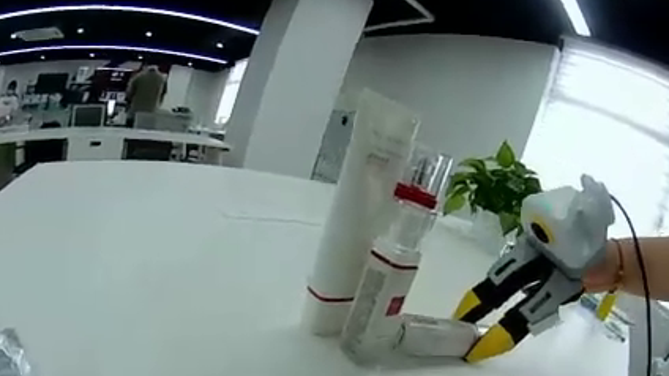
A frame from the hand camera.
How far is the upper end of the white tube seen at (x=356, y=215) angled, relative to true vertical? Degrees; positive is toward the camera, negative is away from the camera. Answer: -2
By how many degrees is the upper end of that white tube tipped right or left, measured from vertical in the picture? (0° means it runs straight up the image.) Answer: 18° right
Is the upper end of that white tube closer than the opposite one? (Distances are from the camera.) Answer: Yes
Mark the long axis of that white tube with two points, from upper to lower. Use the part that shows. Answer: (x=394, y=98) and (x=319, y=335)
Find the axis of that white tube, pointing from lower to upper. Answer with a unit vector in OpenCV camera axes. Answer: x=0.28, y=-0.96, z=-0.09
